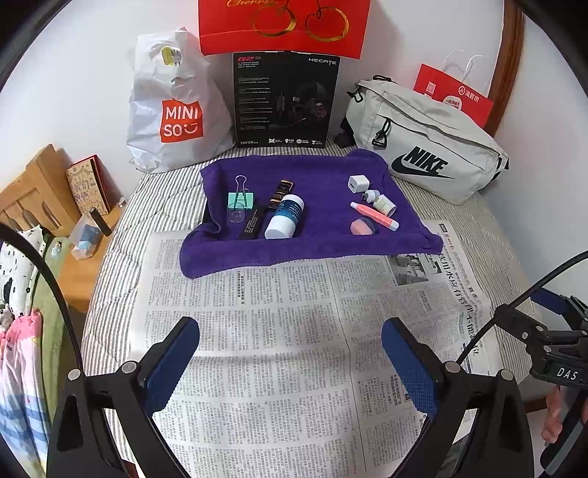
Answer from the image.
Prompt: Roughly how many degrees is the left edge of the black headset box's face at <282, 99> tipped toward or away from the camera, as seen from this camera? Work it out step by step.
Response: Normal (right, down, forward): [0.10, 0.79, -0.61]
Result: toward by 4 deg

